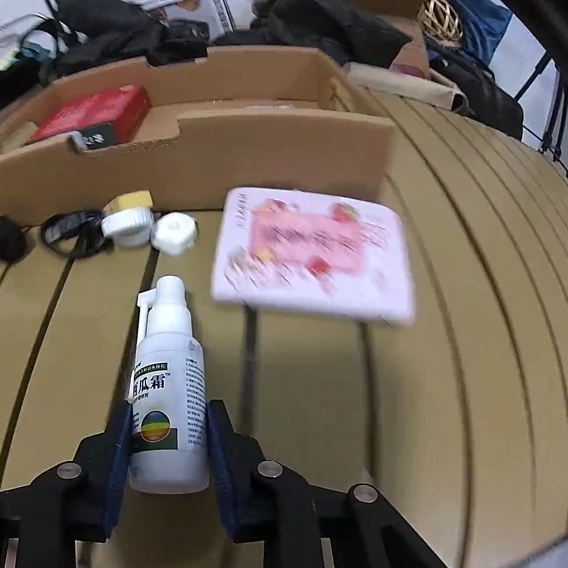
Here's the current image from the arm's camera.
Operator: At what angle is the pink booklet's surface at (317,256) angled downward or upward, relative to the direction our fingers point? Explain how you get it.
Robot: Normal (right, down, forward): x=0.09, y=-0.47, z=-0.88
Fingers: x=-0.34, y=-0.13, z=0.93
Result: 36° up.
